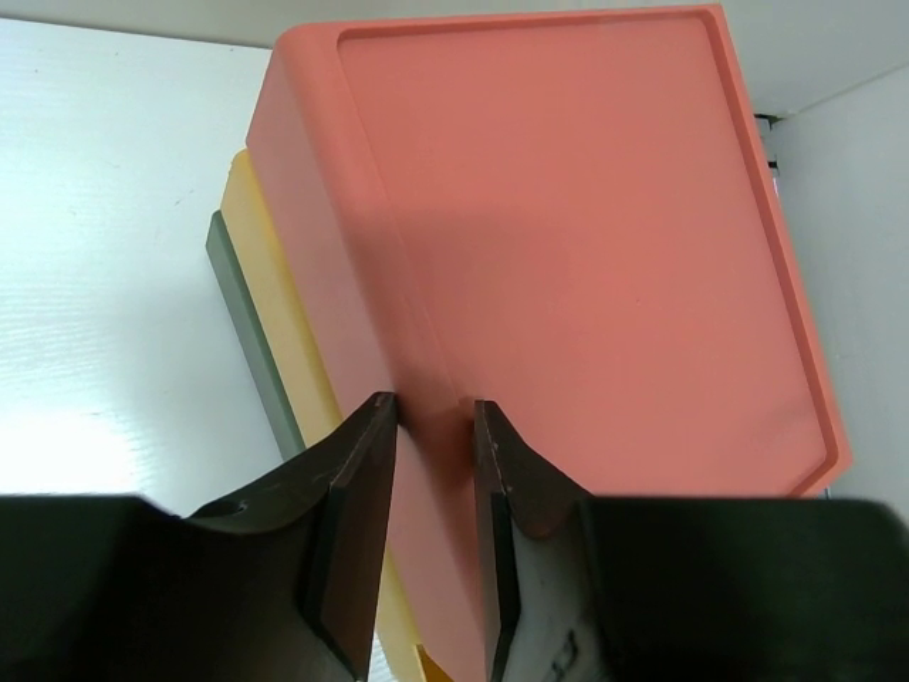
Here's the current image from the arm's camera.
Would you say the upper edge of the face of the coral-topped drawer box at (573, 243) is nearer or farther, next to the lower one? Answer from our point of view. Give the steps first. Normal (right, down, forward): (0.47, -0.09, -0.88)
Result: farther
